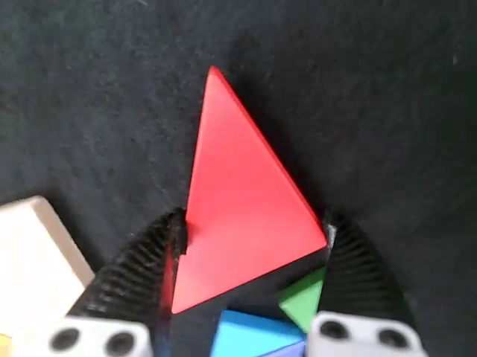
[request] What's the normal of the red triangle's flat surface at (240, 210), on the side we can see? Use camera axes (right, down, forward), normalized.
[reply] x=-0.08, y=0.47, z=-0.88
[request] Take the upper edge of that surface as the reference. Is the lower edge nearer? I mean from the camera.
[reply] No.
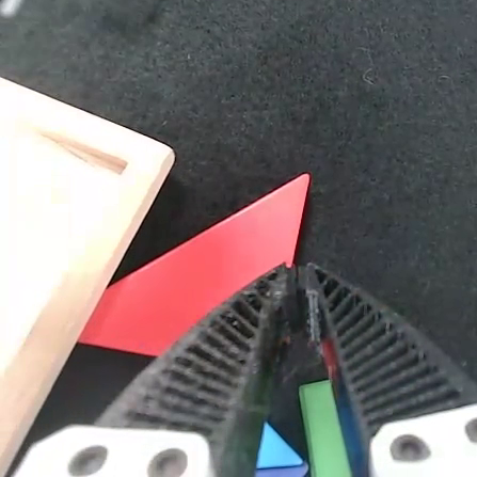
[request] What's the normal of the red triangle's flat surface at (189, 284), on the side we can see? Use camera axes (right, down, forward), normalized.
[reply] x=0.04, y=-0.24, z=-0.97
